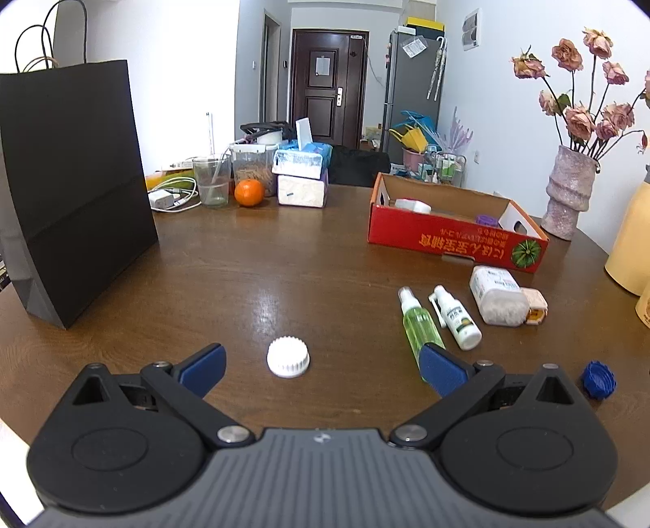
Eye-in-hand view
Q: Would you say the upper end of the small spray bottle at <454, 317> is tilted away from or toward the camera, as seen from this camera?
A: away
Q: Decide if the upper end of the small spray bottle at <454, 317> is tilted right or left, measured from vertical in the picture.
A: left
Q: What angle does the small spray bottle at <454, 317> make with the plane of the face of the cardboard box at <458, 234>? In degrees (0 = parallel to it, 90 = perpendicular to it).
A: 69°
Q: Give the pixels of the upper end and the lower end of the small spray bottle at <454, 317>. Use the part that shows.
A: <433, 288> and <475, 347>
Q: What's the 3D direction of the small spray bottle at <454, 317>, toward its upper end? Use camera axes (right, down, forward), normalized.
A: (-0.12, -0.47, 0.87)
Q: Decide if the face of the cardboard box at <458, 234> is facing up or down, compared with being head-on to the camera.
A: down
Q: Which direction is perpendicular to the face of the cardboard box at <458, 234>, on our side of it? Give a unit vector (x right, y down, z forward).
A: (-0.22, 0.55, -0.81)
